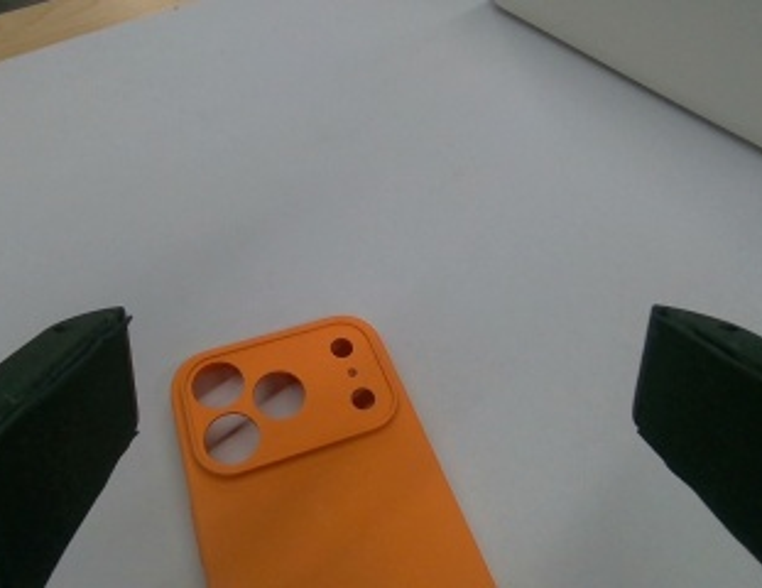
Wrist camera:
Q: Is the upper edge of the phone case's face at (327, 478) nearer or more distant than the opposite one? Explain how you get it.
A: Normal (right, down, forward): x=0.13, y=-0.56, z=-0.82
Result: more distant
